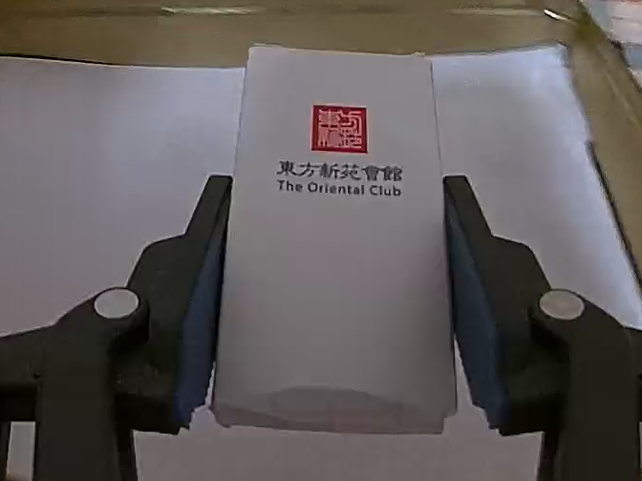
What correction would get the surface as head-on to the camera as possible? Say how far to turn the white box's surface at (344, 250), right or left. Turn it left by 5°
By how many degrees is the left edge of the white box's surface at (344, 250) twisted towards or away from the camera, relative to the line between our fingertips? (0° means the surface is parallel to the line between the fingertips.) Towards the camera by 3°
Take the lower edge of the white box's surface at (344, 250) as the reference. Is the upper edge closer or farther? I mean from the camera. Farther
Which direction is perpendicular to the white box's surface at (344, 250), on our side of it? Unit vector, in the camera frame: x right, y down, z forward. (0.04, -0.34, -0.94)
